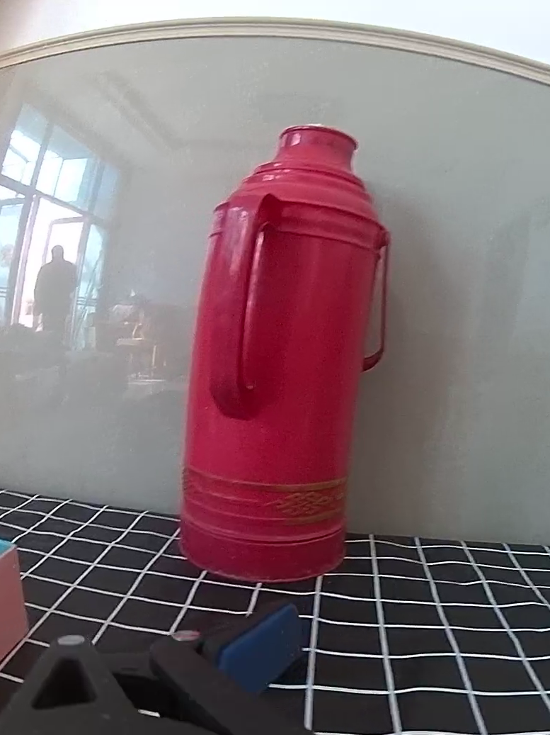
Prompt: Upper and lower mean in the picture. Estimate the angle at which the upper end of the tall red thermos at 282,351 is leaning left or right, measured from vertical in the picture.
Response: Right by 7 degrees

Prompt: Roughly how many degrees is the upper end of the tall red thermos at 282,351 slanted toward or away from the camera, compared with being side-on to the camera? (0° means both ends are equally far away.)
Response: Toward the camera by 5 degrees

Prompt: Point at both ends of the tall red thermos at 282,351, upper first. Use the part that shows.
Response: 321,126 and 269,582

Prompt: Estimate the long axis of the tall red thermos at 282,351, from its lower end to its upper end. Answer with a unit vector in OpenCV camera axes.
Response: [0.09, -0.99, -0.10]

